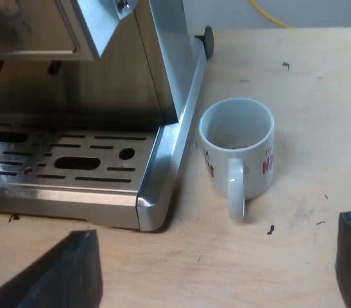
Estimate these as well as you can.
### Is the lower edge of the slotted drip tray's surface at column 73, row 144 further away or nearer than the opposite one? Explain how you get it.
Normal (right, down, forward): [-0.19, -0.65, -0.73]
Result: nearer

